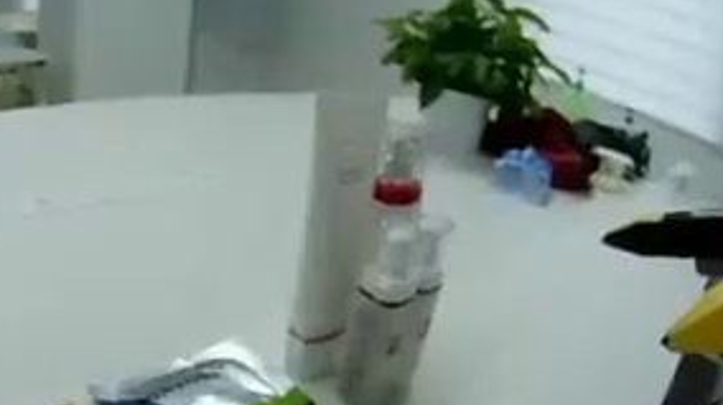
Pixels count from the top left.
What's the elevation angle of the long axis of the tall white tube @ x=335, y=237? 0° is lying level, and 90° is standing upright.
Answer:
87 degrees
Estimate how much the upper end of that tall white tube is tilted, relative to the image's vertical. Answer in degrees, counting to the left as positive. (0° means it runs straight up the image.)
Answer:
-8
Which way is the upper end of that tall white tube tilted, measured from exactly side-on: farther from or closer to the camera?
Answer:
closer
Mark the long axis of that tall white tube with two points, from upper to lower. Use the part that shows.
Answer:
x=353, y=91 and x=310, y=382
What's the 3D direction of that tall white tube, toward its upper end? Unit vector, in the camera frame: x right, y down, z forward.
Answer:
[0.15, -0.95, -0.29]
